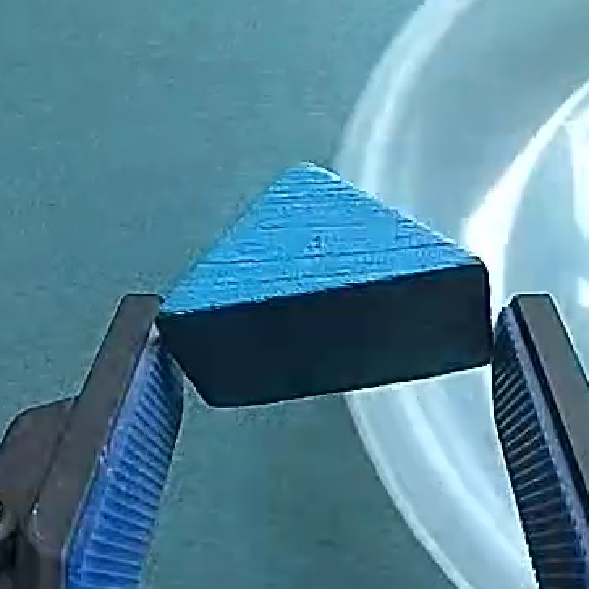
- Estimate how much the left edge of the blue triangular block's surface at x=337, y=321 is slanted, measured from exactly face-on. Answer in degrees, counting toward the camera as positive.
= 4
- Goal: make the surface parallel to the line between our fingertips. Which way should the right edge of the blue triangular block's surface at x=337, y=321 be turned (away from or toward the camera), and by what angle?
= turn it 3° toward the camera
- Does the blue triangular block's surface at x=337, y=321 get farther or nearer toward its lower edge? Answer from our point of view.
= farther
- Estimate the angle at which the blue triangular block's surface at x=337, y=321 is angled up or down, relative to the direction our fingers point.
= 14° down
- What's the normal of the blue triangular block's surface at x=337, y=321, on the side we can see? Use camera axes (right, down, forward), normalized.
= x=0.02, y=0.66, z=-0.75
